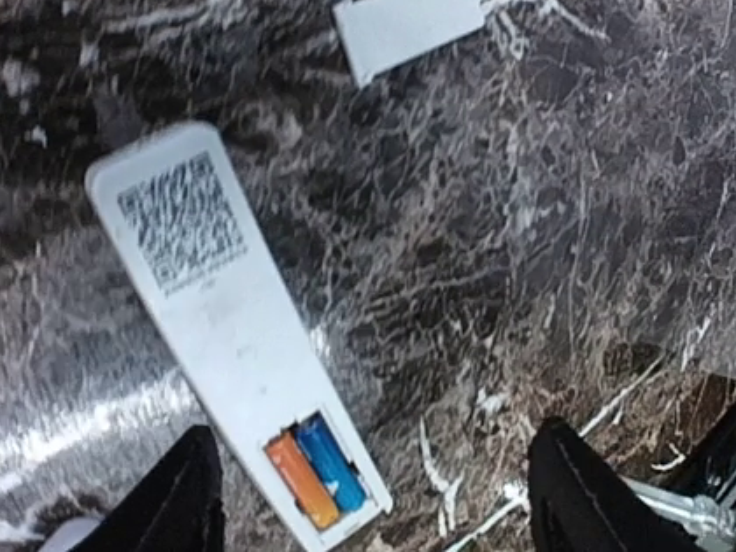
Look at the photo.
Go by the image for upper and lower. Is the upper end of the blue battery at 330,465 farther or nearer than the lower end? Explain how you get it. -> Ends: upper 305,421; lower 357,509
Axis, lower to upper (right, down, forward): [-0.34, -0.83, -0.44]
Result: nearer
